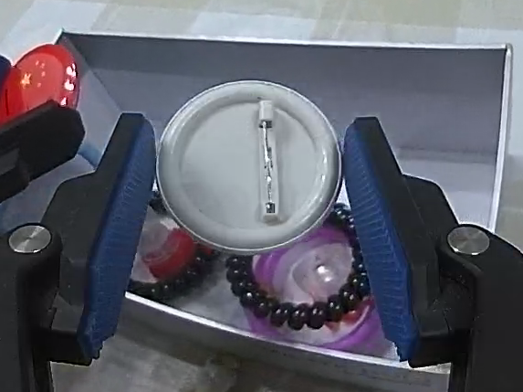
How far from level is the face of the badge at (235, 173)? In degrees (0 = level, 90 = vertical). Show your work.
Normal (right, down, forward): [0.10, -0.25, -0.96]
Up: [-0.31, -0.46, -0.83]
Result: 27°
